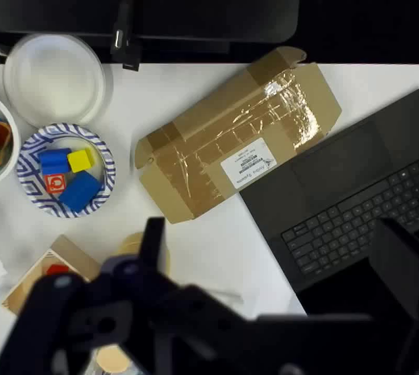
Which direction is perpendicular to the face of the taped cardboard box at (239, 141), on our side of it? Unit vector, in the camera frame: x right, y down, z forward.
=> [0.16, 0.31, -0.94]
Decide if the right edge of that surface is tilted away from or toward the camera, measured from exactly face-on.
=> Away from the camera.
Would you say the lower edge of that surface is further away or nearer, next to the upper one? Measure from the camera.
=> Further away.
